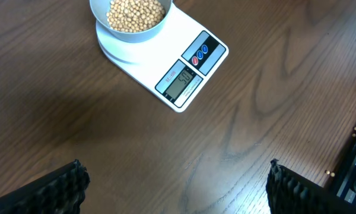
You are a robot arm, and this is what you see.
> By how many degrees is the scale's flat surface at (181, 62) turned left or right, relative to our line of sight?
10 degrees right
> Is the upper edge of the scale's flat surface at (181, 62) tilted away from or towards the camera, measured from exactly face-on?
away
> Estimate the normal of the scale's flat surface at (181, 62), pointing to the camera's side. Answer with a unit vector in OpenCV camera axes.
(0.14, -0.16, -0.98)
